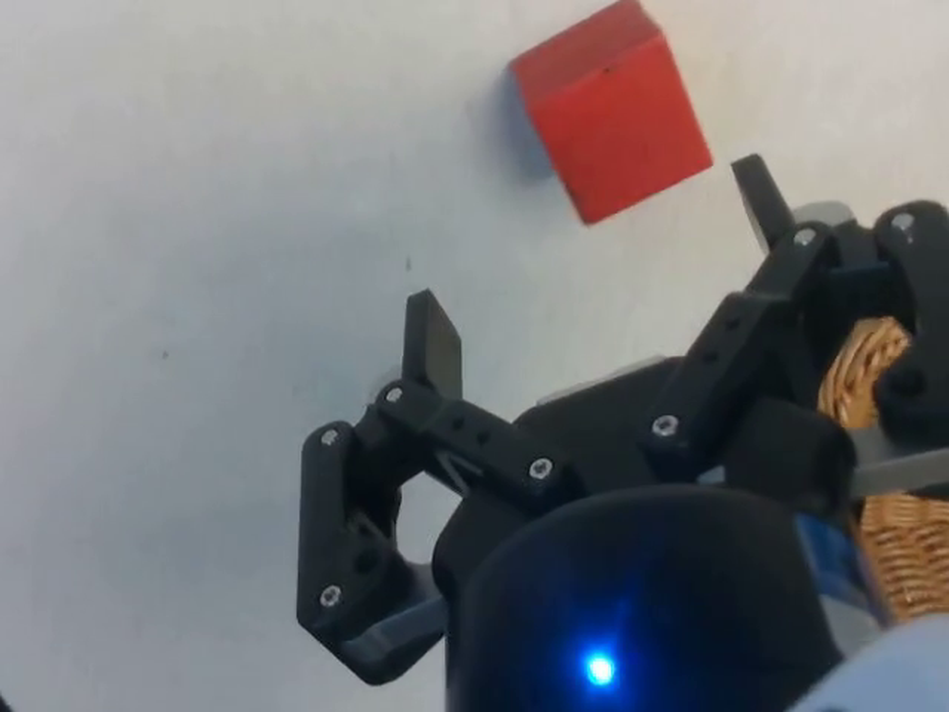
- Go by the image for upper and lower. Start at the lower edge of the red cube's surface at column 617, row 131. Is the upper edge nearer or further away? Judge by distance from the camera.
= nearer
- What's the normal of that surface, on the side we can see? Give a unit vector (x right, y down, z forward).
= (0.04, 0.56, -0.83)
